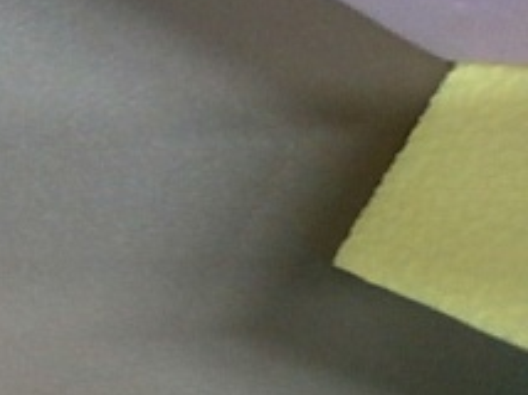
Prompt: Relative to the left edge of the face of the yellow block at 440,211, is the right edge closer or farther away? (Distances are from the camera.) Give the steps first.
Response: Normal (right, down, forward): (-0.79, -0.42, -0.45)
Result: Closer.

